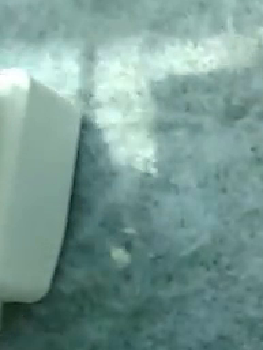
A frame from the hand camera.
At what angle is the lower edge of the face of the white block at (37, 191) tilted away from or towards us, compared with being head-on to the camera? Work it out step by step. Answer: Normal (right, down, forward): (0.73, -0.03, -0.69)
Result: 1° towards us
